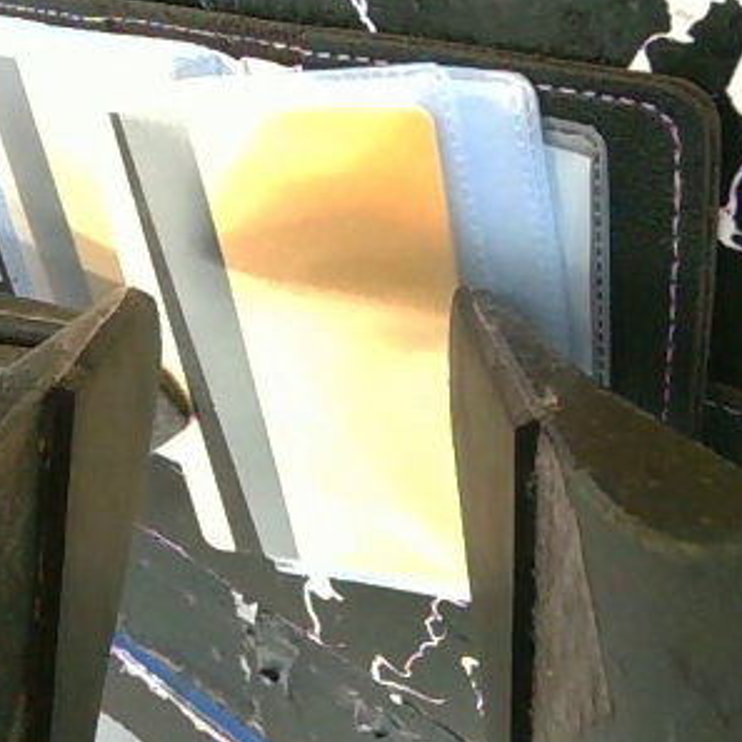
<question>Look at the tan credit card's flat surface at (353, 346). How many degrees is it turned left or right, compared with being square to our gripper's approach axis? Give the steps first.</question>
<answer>Normal (right, down, forward): x=-0.43, y=0.59, z=-0.68
Fingers: x=-0.02, y=-0.86, z=0.50
Result: 28 deg left</answer>
